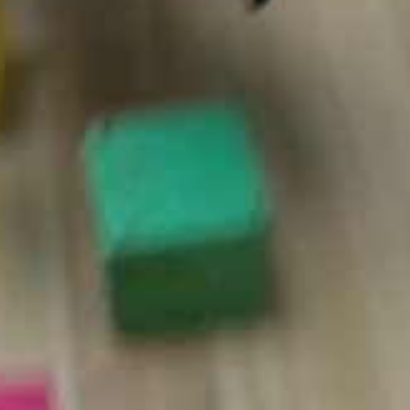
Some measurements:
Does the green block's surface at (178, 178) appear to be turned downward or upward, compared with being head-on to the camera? Up.
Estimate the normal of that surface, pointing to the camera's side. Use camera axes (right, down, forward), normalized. x=0.08, y=-0.64, z=-0.77
